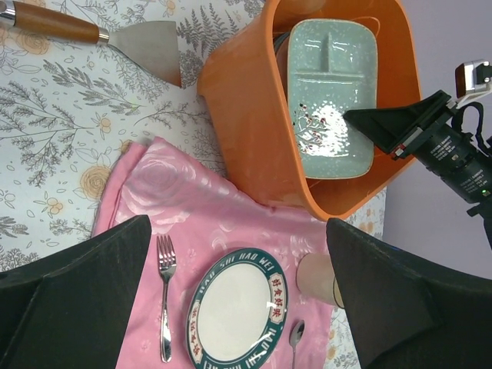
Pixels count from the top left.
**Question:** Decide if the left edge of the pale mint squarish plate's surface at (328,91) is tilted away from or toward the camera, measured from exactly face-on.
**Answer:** Toward the camera.

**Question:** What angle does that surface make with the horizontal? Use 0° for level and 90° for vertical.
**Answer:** 29°.

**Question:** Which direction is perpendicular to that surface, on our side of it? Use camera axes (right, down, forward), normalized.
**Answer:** (0.22, 0.15, -0.96)

